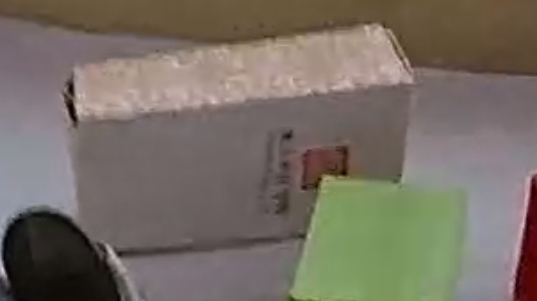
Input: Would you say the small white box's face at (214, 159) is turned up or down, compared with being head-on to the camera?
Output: Down
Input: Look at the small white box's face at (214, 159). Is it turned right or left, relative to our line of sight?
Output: Right
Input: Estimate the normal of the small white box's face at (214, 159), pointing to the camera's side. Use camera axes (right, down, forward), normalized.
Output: (0.22, 0.51, -0.83)
